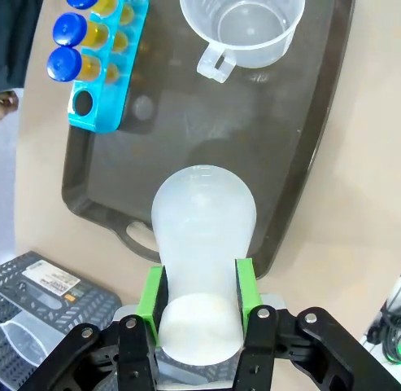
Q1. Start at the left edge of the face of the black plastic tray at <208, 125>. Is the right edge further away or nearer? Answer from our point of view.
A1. Nearer

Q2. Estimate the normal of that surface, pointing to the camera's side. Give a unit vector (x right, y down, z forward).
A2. (-0.22, 0.26, -0.94)

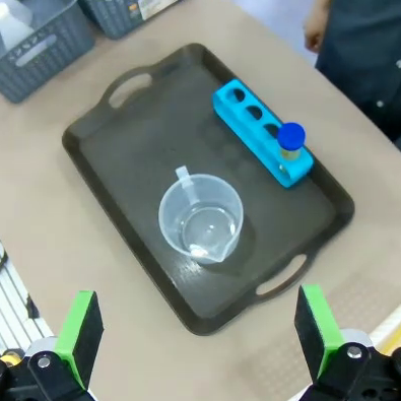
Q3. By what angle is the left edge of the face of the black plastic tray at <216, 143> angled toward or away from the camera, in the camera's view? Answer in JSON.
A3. {"direction": "away", "degrees": 4}

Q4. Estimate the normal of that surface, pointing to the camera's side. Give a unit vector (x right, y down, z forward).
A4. (-0.11, -0.27, -0.96)

